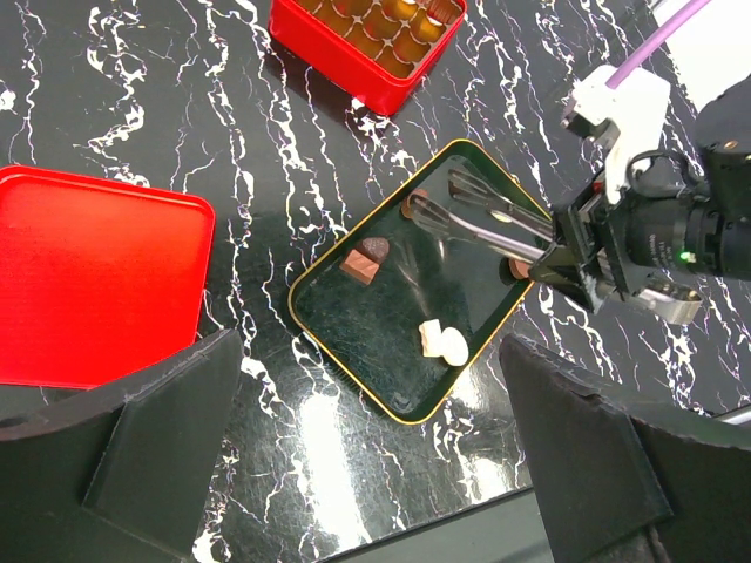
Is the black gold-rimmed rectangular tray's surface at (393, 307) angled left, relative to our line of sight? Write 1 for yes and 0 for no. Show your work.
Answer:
Normal (right, down, forward): x=0.31, y=-0.30, z=-0.90
Result: 0
